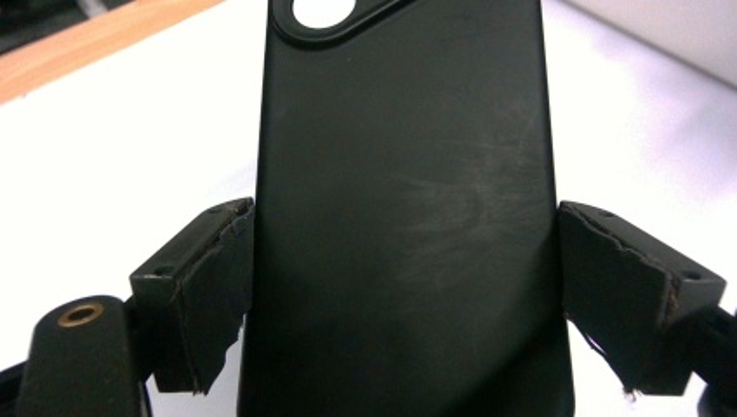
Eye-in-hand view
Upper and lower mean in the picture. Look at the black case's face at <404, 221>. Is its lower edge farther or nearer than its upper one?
Nearer
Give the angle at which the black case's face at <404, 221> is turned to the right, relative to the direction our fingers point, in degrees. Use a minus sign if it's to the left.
-1
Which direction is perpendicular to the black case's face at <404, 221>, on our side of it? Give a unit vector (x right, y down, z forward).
x=-0.02, y=-0.18, z=-0.98
